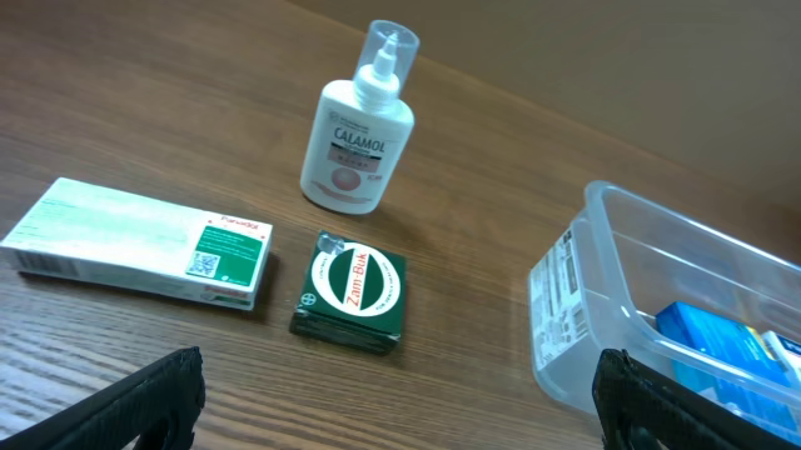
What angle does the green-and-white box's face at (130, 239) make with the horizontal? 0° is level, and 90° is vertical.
3 deg
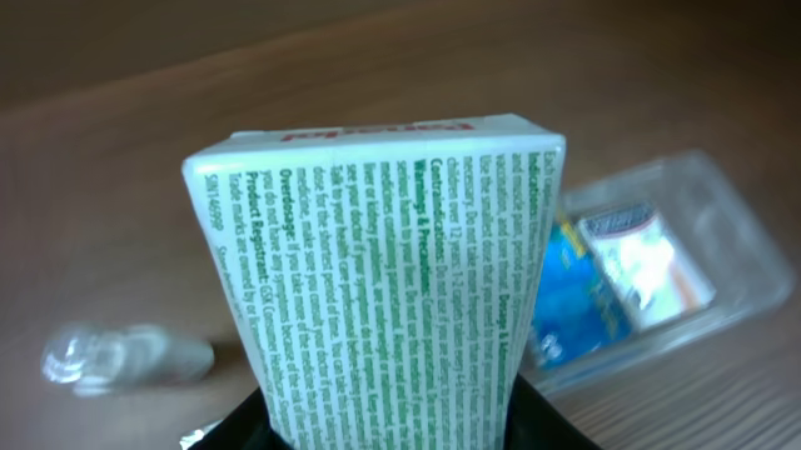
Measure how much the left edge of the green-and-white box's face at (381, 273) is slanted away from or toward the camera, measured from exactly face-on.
2 deg toward the camera
